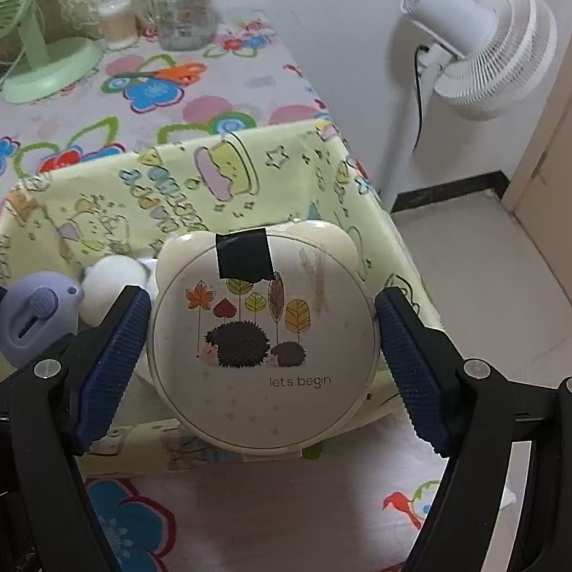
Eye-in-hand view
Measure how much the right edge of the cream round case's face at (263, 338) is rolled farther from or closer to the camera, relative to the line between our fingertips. 3° closer
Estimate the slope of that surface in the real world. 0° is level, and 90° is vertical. 12°
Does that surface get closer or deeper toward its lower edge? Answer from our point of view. Closer
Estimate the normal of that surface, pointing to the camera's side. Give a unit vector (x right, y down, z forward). x=0.01, y=-0.28, z=-0.96
